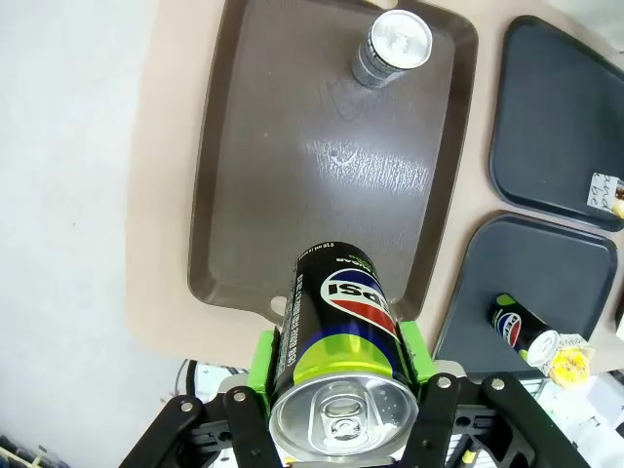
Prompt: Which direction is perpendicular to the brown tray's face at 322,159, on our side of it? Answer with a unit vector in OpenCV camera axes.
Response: [0.04, 0.27, -0.96]

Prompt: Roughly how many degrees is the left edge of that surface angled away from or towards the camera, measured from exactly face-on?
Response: 4 deg towards

